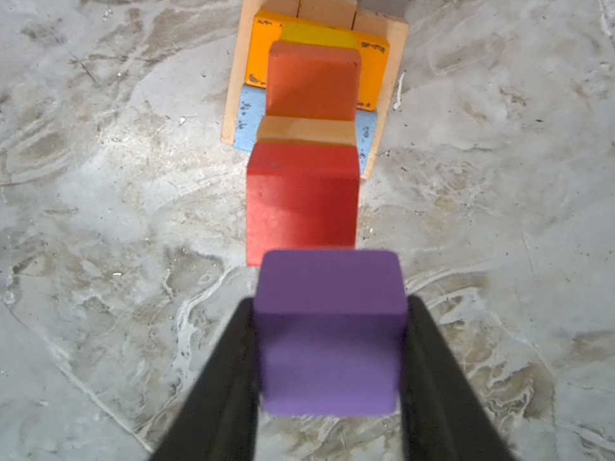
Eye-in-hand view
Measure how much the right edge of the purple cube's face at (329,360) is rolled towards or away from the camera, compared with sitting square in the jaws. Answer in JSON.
{"direction": "away", "degrees": 1}
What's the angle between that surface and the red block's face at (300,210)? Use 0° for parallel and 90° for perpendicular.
3 degrees.
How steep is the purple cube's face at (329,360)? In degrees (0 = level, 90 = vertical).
1 degree.
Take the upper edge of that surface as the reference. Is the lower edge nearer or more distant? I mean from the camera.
More distant.
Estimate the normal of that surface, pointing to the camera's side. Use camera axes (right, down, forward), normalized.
x=-0.02, y=0.60, z=-0.80
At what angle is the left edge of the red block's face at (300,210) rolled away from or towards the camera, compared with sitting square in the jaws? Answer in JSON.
{"direction": "towards", "degrees": 1}
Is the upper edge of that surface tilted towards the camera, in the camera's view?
Yes.
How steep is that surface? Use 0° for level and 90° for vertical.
3 degrees.
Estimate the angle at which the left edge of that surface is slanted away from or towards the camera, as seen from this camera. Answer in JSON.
{"direction": "away", "degrees": 2}
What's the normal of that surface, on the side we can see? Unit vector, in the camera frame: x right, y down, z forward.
x=-0.02, y=0.56, z=-0.83
